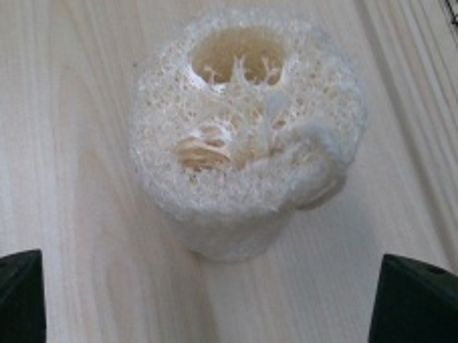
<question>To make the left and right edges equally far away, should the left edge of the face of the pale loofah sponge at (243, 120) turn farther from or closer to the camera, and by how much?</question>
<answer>Turn it closer to the camera by 6°.</answer>
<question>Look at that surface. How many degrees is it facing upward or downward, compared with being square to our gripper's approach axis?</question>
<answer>Up by 33°.</answer>
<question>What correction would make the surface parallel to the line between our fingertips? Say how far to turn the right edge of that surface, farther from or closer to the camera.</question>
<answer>Turn it farther from the camera by 14°.</answer>
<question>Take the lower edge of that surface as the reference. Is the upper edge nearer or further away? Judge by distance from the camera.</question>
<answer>Further away.</answer>
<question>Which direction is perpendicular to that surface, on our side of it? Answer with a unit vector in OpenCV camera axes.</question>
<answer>[-0.11, -0.40, -0.91]</answer>
